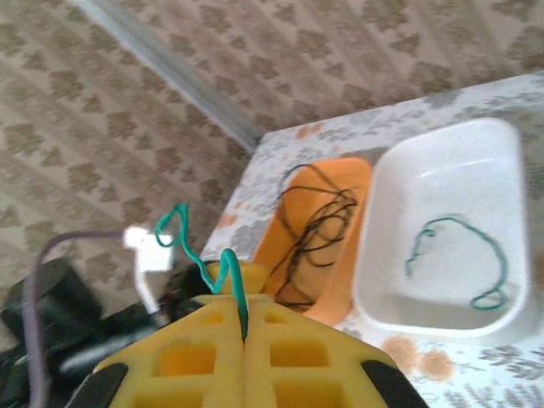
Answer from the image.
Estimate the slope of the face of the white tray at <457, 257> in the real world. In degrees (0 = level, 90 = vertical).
1 degree
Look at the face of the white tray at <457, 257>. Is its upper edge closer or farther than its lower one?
farther
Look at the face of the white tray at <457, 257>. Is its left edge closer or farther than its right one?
farther
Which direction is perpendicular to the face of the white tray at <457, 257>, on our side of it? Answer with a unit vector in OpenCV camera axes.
[-0.66, -0.52, -0.54]
